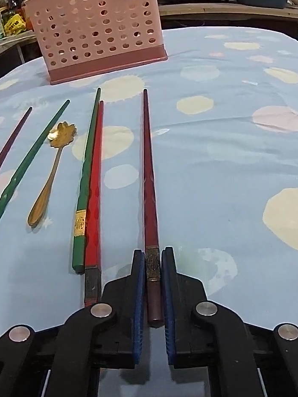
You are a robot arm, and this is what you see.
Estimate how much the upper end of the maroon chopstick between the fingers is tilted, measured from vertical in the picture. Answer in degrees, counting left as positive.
3

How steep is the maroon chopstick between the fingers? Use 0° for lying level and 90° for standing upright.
3 degrees

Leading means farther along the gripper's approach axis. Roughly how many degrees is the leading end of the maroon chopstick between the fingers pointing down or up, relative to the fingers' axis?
28 degrees up

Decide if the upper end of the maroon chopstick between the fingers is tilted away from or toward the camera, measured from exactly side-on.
Away

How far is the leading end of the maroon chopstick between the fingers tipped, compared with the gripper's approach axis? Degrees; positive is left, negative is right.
3

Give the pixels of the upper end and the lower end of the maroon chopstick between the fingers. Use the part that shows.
(x=145, y=89) and (x=155, y=327)

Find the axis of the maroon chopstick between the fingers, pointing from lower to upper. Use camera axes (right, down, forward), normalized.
(-0.03, -0.69, 0.72)

